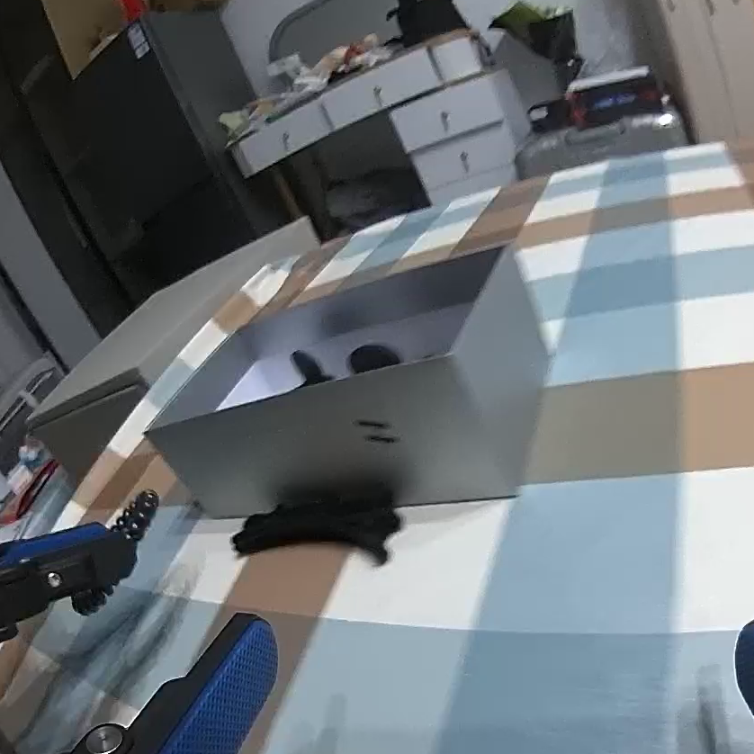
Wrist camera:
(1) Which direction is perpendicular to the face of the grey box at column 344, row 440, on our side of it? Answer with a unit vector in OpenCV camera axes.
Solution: (-0.37, 0.58, -0.73)
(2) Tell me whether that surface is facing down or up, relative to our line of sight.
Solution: down
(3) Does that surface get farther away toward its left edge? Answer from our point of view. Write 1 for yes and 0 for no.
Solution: 1
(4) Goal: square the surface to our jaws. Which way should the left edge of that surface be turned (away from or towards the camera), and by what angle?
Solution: turn it towards the camera by 11°
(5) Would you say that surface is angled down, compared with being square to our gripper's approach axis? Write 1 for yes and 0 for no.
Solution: 1
